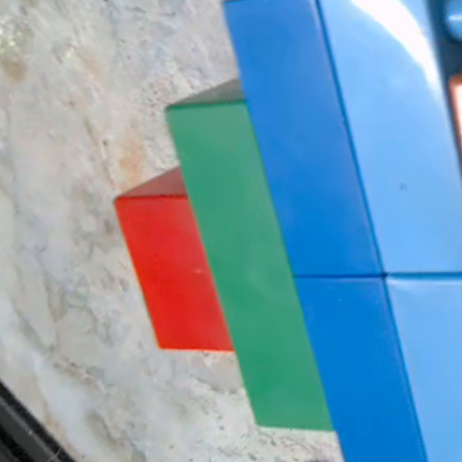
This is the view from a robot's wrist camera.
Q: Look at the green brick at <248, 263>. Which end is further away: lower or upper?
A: Lower.
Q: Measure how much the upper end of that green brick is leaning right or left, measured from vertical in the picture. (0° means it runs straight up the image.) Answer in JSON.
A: {"direction": "left", "degrees": 15}
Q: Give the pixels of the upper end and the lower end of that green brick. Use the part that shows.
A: <200, 89> and <297, 444>
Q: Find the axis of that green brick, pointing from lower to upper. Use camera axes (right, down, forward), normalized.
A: [-0.28, -0.92, -0.29]
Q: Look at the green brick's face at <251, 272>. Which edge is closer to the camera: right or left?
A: Right.
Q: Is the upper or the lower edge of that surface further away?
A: Lower.
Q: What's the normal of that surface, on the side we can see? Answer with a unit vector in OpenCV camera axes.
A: [-0.62, 0.40, -0.68]
